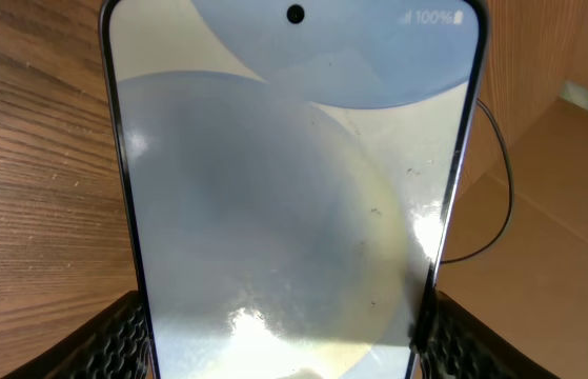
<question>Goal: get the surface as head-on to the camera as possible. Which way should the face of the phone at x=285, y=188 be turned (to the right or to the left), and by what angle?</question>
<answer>turn it to the left by 1°</answer>
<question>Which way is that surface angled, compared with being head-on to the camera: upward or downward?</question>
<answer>downward</answer>
